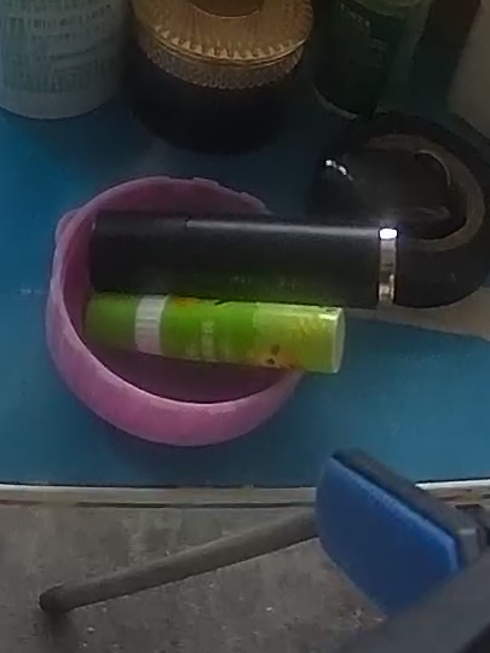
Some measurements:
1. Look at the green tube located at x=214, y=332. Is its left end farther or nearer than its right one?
Farther.
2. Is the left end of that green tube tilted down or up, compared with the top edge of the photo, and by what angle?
6 degrees up.
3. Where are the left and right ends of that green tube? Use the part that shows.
x=84, y=317 and x=344, y=345
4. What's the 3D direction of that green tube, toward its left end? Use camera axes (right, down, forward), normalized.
(-0.96, -0.10, 0.24)
